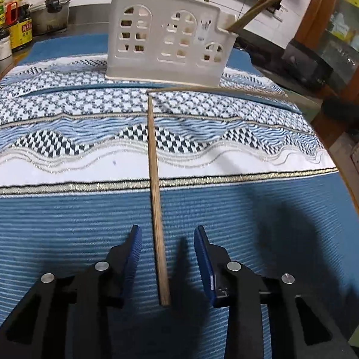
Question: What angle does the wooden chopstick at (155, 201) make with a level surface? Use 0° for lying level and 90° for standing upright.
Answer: 0 deg.

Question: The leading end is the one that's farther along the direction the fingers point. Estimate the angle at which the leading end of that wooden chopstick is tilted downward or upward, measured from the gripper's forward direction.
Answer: Upward by 44 deg.

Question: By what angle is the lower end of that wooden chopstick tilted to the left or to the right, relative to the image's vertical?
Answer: To the right by 4 deg.

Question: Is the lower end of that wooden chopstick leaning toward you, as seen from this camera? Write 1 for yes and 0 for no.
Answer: 1

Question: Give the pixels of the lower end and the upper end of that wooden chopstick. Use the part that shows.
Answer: (165, 306) and (149, 95)

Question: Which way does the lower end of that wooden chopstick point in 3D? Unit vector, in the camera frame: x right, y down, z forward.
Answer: x=0.13, y=0.85, z=-0.52

